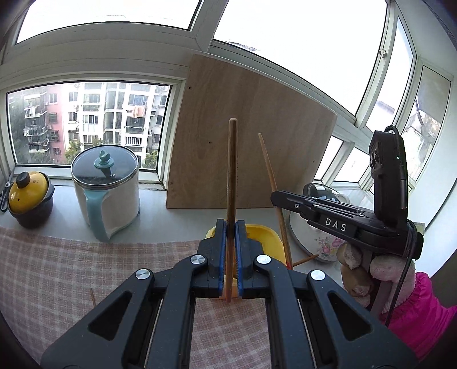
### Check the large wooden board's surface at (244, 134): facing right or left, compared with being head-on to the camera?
right

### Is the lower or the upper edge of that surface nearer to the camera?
upper

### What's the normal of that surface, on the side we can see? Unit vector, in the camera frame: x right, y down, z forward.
[0.36, 0.50, -0.79]

